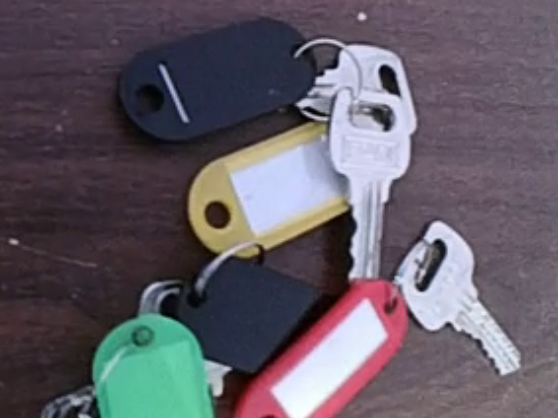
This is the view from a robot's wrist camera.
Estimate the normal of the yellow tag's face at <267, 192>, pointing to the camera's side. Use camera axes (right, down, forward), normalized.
(0.41, -0.13, -0.90)
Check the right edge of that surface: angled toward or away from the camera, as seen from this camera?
Away from the camera
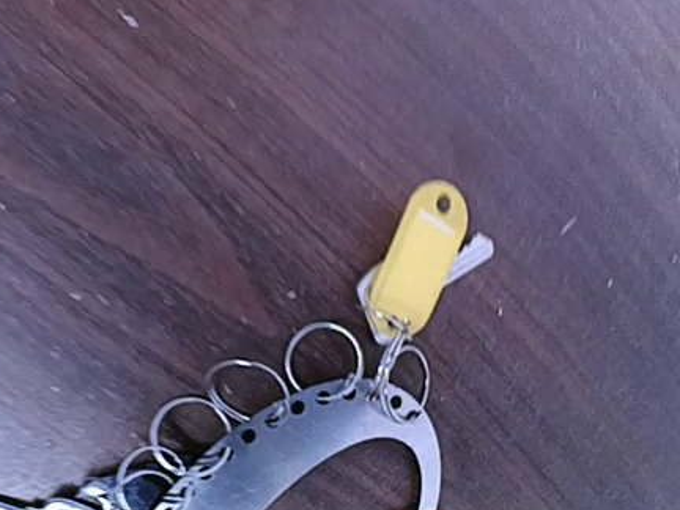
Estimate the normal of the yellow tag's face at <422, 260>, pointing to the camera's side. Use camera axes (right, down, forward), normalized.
(0.29, -0.04, -0.96)
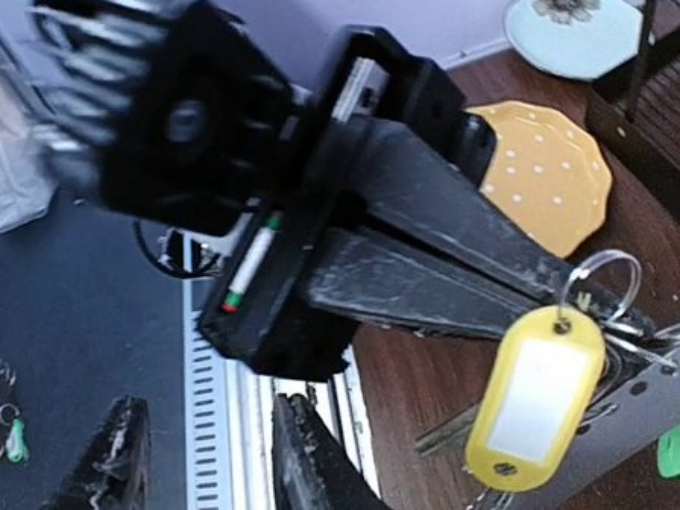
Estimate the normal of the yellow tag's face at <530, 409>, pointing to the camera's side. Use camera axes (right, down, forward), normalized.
(-0.43, 0.28, -0.86)
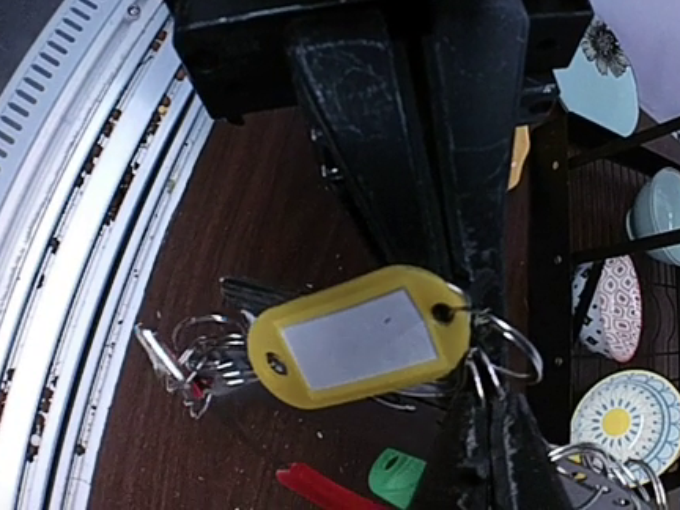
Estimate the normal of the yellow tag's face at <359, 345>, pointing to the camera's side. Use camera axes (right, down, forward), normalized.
(-0.36, 0.26, -0.90)
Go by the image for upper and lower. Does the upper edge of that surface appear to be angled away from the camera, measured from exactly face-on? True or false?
False
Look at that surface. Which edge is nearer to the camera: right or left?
The right edge
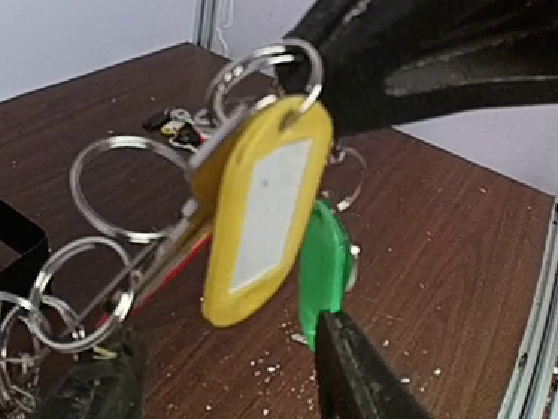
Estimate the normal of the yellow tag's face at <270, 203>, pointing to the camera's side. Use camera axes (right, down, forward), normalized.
(0.68, 0.49, -0.54)
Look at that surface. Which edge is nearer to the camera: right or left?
The left edge
